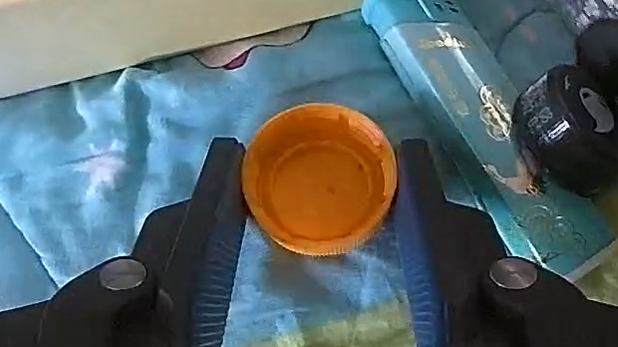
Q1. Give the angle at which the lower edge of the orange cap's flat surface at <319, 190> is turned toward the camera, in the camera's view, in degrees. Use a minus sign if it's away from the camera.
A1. 9

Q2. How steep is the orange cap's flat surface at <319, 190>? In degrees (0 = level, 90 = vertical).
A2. 13 degrees

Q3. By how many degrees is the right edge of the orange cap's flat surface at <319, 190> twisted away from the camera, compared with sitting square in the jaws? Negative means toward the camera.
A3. 3

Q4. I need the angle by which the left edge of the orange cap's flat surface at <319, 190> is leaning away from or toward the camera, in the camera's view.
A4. 4 degrees toward

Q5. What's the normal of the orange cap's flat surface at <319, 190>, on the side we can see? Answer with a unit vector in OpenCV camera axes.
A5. (0.05, -0.18, -0.98)

